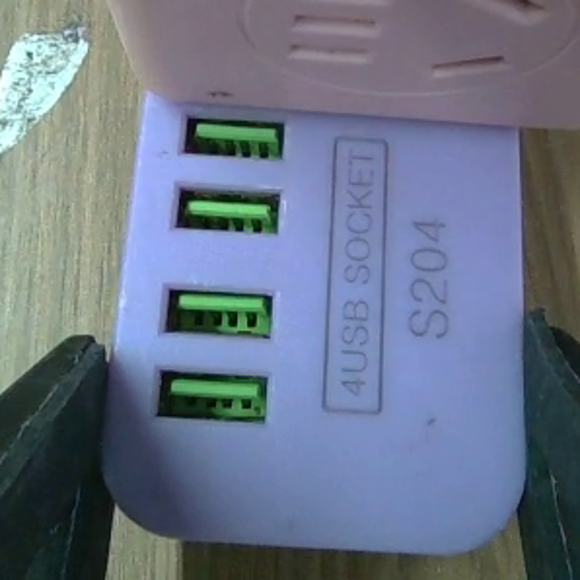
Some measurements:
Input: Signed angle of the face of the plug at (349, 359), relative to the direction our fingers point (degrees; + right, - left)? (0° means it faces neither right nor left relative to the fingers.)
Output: 4
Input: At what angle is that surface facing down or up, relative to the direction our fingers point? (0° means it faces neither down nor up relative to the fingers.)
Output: 44 deg up
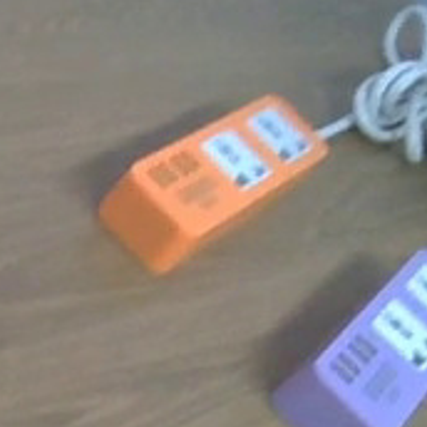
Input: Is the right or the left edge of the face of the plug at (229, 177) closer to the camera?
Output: left
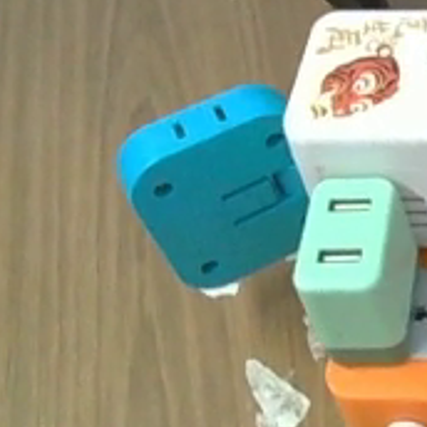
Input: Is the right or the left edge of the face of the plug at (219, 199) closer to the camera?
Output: left
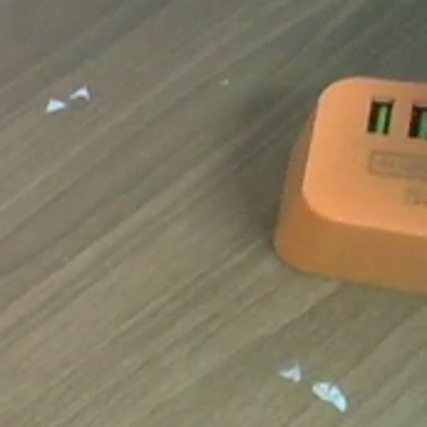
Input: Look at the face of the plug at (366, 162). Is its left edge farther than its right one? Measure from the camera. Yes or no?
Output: no
